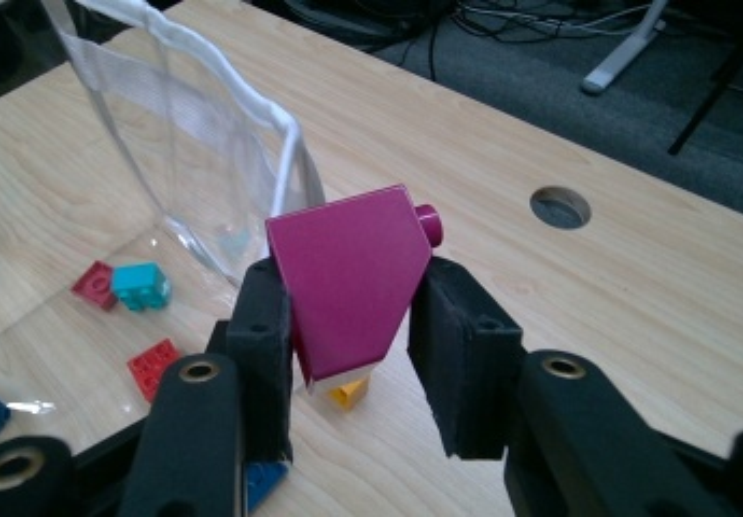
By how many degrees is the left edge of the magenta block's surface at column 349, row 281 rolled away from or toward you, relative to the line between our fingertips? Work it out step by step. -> Normal (right, down, forward): x=0.18, y=-0.25, z=-0.95
Line between the fingertips: x=0.99, y=0.01, z=0.13
Result: 3° toward
